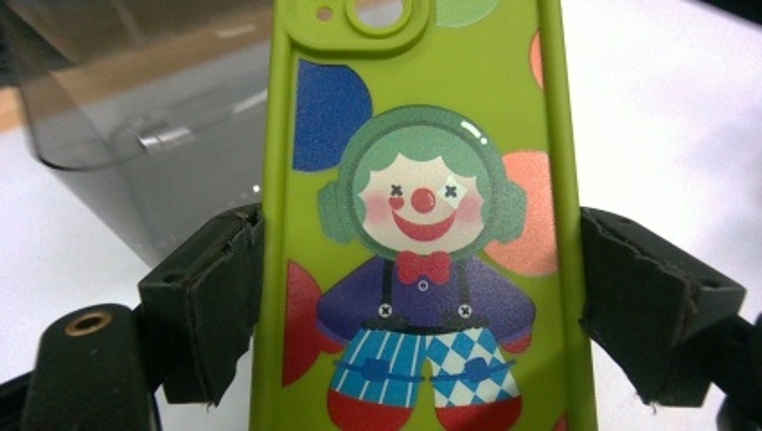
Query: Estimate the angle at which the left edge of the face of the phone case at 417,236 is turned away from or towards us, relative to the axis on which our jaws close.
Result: 0 degrees.
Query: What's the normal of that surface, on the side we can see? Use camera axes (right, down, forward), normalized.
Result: [0.00, -0.19, -0.98]
